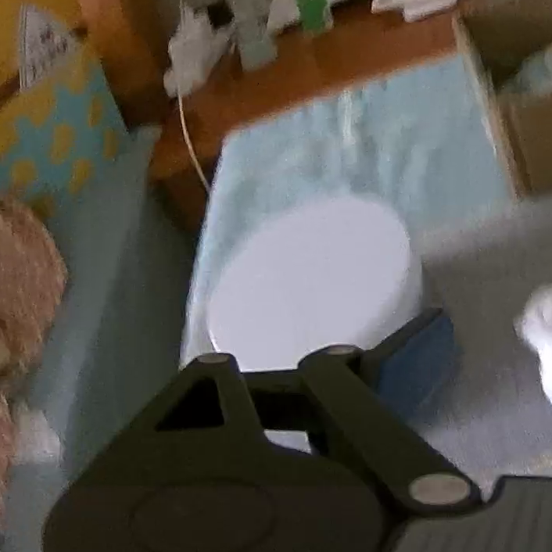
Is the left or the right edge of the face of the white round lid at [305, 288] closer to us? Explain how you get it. Normal (right, down, forward): x=-0.48, y=-0.63, z=-0.61
Result: Right.
